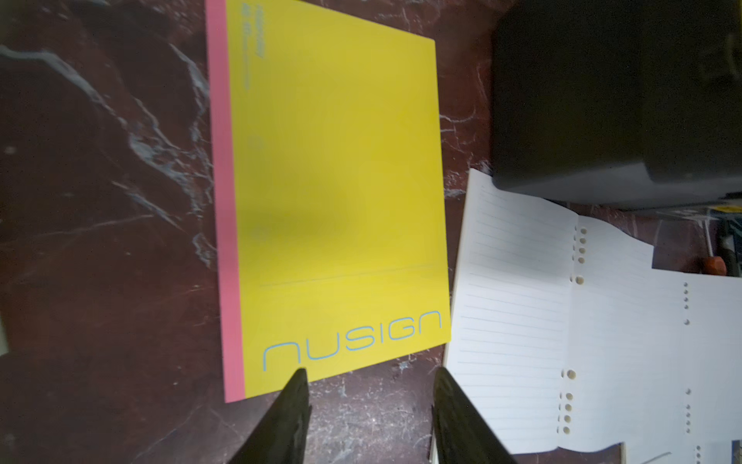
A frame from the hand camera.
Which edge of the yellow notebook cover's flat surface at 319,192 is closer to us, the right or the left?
Left
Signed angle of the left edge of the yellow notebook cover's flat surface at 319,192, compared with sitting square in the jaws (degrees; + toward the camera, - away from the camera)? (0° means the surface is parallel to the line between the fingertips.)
24
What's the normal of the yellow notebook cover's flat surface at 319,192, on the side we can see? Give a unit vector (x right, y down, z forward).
[0.41, -0.04, -0.91]
